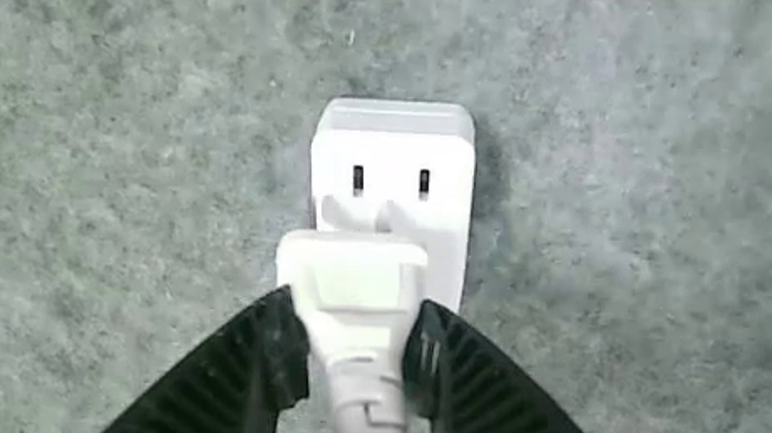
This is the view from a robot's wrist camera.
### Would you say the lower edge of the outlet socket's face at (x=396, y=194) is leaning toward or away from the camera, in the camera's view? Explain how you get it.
Normal (right, down, forward): x=-0.07, y=0.45, z=-0.89
Result: away from the camera

